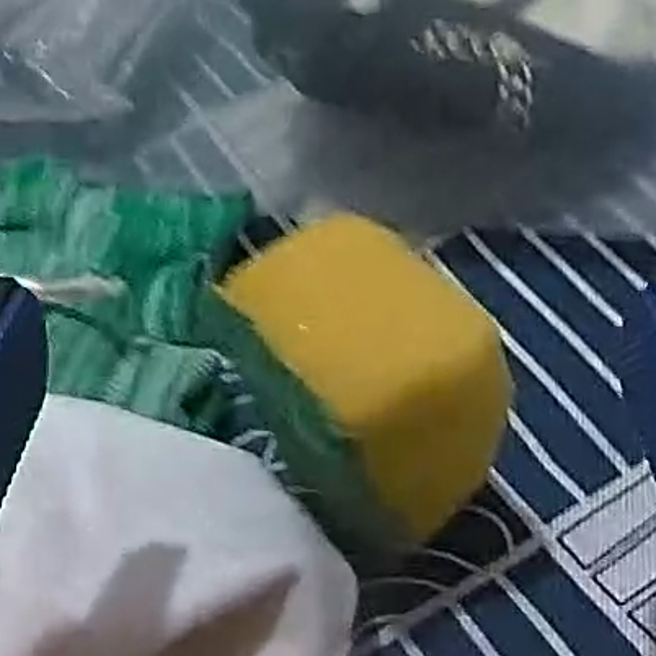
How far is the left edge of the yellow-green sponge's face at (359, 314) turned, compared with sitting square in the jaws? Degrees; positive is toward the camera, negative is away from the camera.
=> -7
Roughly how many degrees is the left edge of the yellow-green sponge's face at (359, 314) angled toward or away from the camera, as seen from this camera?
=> 7 deg away
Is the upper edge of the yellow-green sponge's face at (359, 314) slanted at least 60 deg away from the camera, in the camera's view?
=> nope
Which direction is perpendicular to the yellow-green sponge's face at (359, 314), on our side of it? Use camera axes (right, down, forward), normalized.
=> x=-0.12, y=-0.58, z=-0.81
